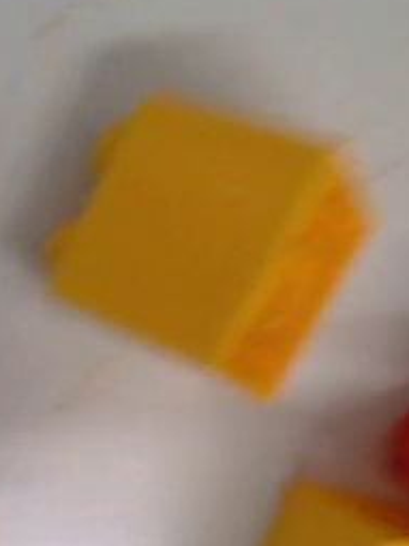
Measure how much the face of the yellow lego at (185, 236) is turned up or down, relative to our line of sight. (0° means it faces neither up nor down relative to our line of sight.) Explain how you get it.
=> Normal (right, down, forward): [-0.30, -0.25, -0.92]
Result: 17° up
